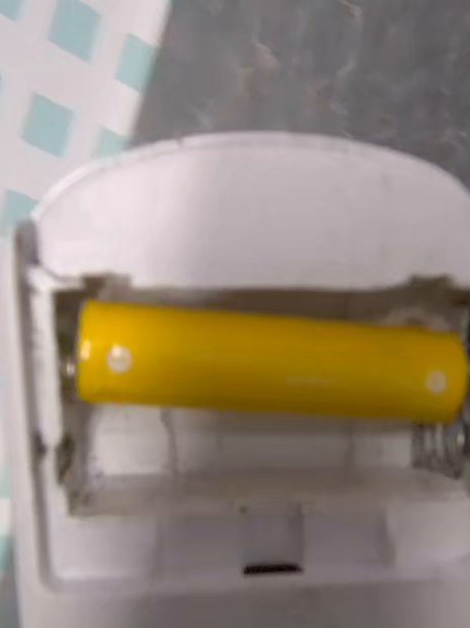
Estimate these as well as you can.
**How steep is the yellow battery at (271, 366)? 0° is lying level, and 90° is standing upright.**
53 deg

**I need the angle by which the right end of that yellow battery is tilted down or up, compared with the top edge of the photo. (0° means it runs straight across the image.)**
5 deg down

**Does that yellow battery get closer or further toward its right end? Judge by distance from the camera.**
further

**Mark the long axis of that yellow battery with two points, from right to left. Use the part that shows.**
(467, 382) and (76, 350)

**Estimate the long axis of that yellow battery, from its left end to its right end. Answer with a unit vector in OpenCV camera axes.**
(0.99, 0.08, 0.10)

